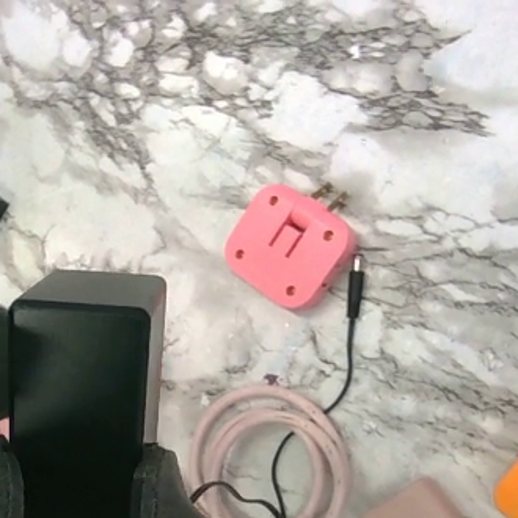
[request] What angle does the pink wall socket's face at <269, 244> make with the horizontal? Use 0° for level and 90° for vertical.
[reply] 4 deg
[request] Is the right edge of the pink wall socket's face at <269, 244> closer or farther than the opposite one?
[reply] closer
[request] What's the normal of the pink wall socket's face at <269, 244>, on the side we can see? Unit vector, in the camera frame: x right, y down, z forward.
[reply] x=-0.41, y=-0.16, z=-0.90
